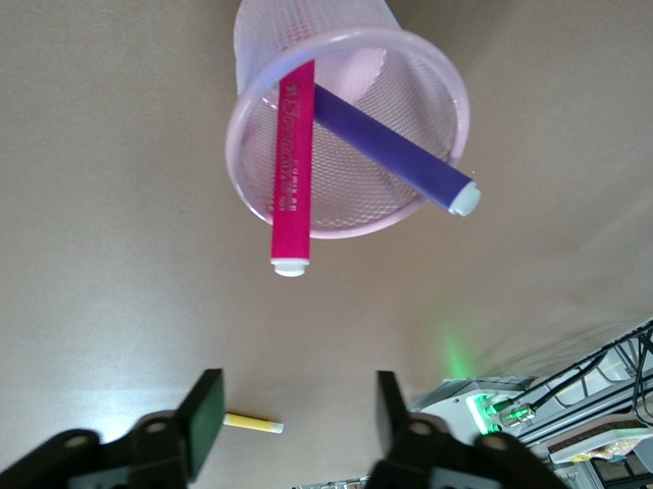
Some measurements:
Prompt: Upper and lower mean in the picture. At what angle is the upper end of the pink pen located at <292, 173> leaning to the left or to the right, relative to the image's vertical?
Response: 2 deg to the right

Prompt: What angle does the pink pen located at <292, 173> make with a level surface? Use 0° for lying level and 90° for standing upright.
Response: 54 deg

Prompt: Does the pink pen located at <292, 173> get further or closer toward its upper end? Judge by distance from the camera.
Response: further

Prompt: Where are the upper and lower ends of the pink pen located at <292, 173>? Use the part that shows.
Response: <296, 60> and <289, 276>

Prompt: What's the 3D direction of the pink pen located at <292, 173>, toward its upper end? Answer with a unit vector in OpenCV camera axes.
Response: x=0.02, y=-0.99, z=0.10

